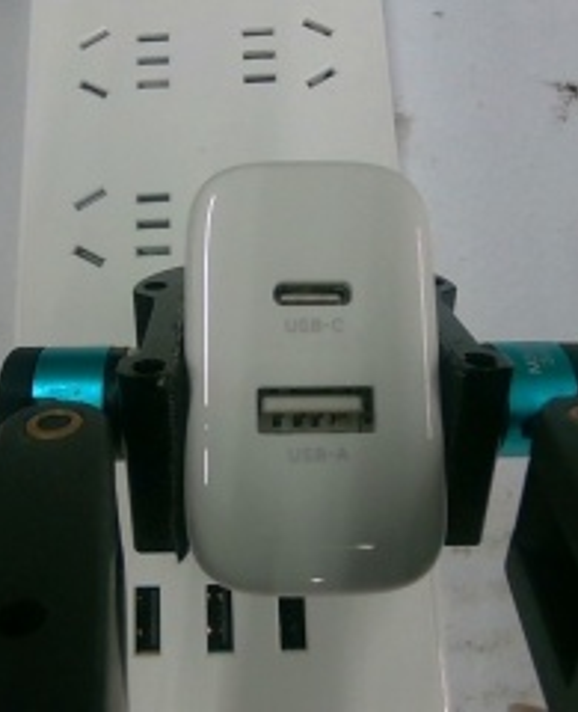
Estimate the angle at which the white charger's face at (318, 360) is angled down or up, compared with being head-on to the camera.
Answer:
13 degrees up
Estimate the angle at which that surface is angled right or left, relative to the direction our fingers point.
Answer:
3 degrees left
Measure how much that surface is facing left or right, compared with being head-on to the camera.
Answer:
5 degrees right
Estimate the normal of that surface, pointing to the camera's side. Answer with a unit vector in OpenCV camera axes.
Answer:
x=0.04, y=-0.23, z=-0.97
